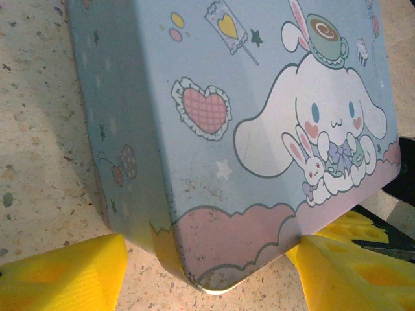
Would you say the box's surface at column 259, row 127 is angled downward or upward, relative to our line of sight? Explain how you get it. Normal (right, down, forward): x=0.58, y=-0.08, z=-0.81
Result: upward
